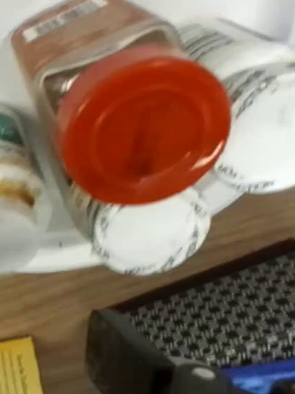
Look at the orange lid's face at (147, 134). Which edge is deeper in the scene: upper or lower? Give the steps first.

Normal (right, down, forward): (0.31, 0.45, -0.83)
Result: The lower edge.

